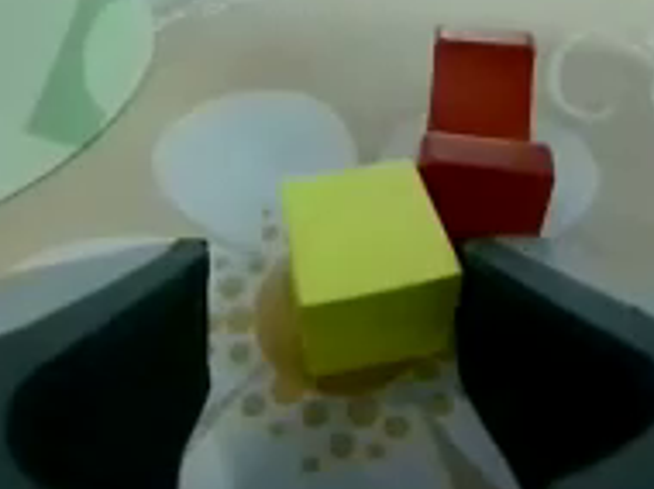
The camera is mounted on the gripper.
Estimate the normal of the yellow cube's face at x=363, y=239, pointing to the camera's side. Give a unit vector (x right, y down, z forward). (-0.07, -0.58, -0.81)
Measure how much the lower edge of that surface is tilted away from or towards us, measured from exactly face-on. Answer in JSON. {"direction": "towards", "degrees": 36}
